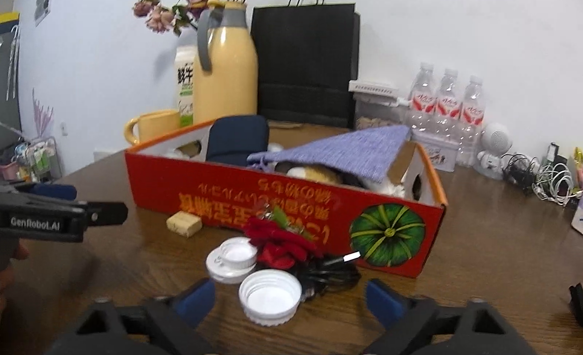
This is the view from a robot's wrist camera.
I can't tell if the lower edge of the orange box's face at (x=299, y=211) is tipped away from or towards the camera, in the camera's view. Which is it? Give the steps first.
Normal (right, down, forward): [-0.34, 0.37, -0.86]
Result: away
